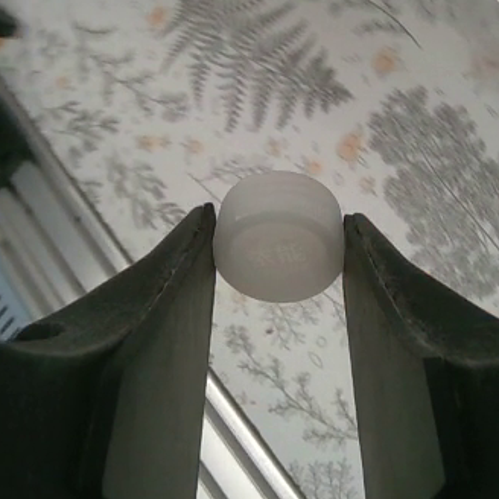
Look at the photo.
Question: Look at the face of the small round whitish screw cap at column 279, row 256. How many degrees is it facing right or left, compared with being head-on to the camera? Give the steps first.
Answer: Normal (right, down, forward): [-0.05, 0.55, -0.83]
Result: 0 deg

